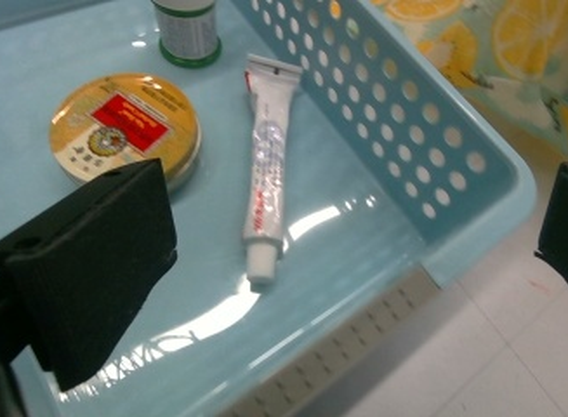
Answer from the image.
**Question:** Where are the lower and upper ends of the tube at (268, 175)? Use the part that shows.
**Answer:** (261, 289) and (274, 57)

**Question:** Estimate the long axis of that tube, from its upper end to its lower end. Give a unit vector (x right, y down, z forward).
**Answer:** [-0.03, 0.90, -0.43]

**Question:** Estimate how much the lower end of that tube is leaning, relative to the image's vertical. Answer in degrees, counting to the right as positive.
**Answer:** -3

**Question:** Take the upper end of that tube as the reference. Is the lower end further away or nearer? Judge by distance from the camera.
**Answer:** Nearer

